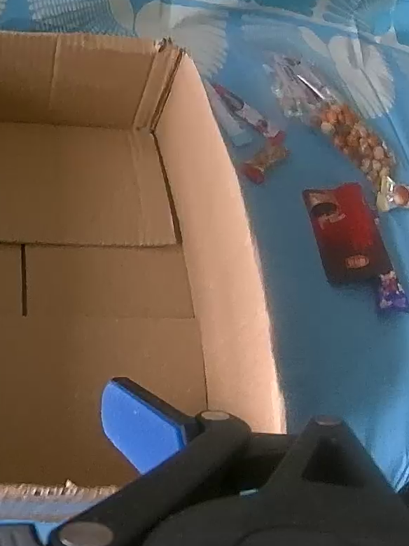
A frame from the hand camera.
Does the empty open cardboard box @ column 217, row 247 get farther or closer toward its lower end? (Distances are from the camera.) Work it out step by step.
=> Ends: lower column 245, row 438; upper column 164, row 61
Axis, upper to lower (right, down, forward): [0.18, 0.89, -0.42]
Result: closer
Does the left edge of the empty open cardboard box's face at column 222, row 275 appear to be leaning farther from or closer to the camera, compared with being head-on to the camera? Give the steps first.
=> Normal (right, down, forward): [-0.91, -0.02, -0.41]
Result: farther
